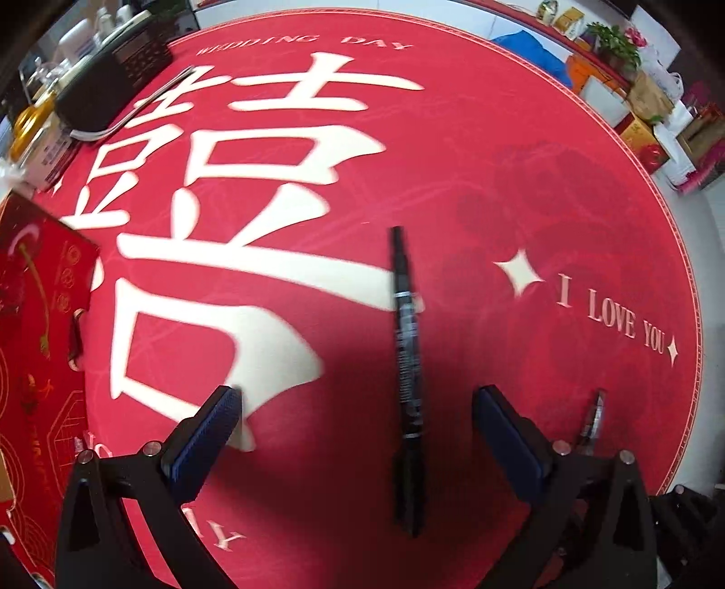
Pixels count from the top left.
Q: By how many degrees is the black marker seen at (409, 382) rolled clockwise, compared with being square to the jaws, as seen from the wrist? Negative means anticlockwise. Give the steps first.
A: Ends: upper (397, 226); lower (409, 537)
Axis, lower to upper (right, down, forward): (-0.04, -0.97, 0.24)
Fingers: (-0.03, -0.21, 0.98)
Result: -3
